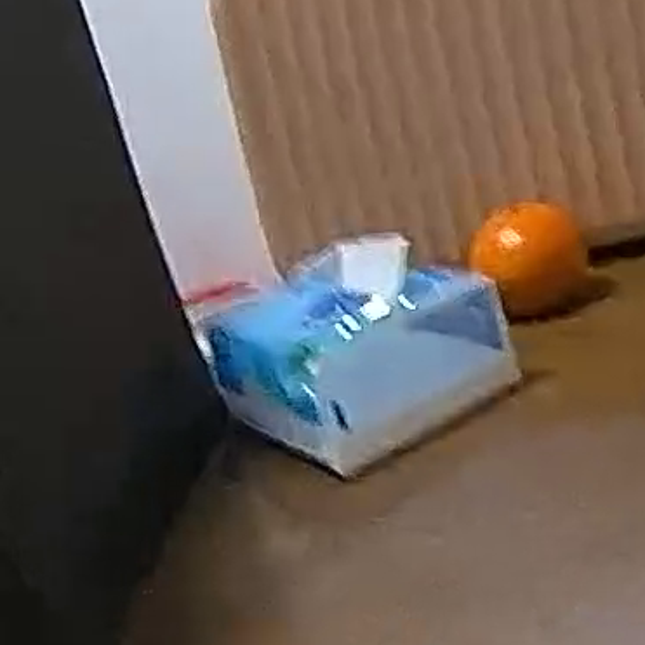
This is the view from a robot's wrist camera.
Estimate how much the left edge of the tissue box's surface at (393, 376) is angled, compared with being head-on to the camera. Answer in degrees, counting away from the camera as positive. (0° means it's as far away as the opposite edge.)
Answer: -28
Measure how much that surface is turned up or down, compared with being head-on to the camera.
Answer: down by 3 degrees
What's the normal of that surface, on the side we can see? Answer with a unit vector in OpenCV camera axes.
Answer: (0.42, 0.02, -0.91)
